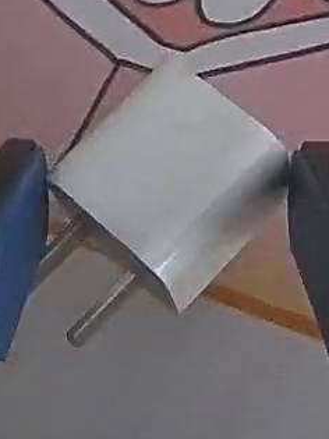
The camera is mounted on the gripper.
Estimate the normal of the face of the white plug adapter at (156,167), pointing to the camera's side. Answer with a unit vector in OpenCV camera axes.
(-0.16, -0.38, -0.91)
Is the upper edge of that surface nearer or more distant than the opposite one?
More distant.
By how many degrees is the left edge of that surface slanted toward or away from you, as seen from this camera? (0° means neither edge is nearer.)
Away from me by 11 deg.
